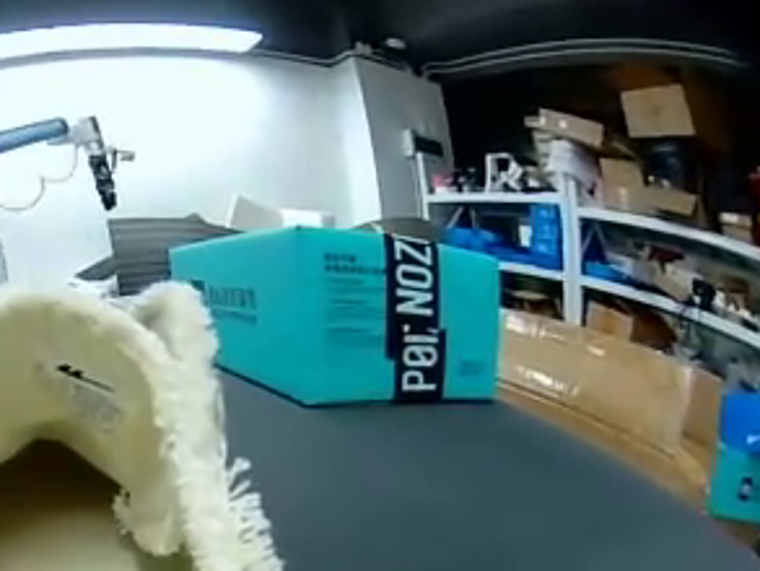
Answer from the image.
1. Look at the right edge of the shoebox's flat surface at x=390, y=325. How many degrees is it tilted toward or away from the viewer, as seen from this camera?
Away by 38°.
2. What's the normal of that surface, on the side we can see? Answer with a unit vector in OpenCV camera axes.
x=0.60, y=0.05, z=-0.80
